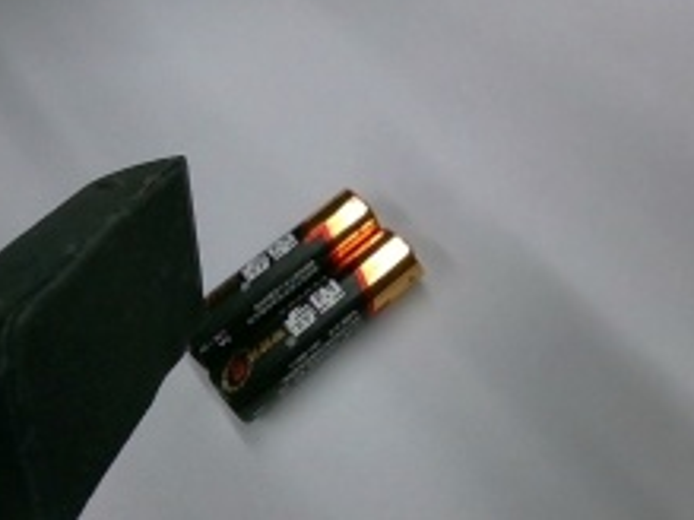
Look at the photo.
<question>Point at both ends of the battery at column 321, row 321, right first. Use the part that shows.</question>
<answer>column 411, row 253 and column 222, row 394</answer>
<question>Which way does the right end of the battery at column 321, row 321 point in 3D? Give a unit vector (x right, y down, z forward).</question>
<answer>(0.81, -0.59, 0.04)</answer>
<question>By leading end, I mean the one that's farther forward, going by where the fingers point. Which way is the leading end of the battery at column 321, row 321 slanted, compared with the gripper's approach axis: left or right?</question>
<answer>right</answer>
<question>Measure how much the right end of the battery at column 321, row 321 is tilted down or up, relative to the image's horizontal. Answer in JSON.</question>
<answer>{"direction": "up", "degrees": 37}</answer>
